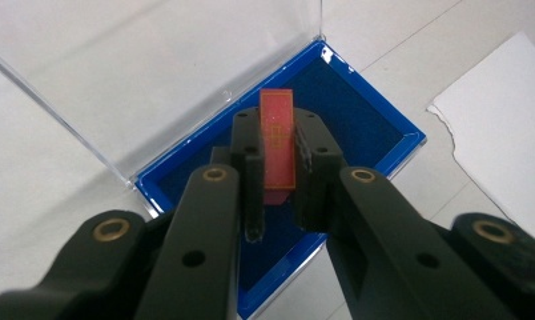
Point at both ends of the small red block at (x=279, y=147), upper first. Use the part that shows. (x=277, y=89) and (x=281, y=204)
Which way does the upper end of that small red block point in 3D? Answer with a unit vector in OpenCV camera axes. (-0.03, -0.98, 0.18)
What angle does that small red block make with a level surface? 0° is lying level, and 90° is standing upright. 6 degrees
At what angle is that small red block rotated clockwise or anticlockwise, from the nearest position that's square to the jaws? Anticlockwise by 1 degree
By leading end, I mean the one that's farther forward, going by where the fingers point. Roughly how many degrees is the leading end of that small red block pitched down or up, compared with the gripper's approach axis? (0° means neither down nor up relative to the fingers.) Up by 62 degrees
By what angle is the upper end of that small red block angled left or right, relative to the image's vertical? Left by 2 degrees
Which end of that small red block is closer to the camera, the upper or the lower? The lower end
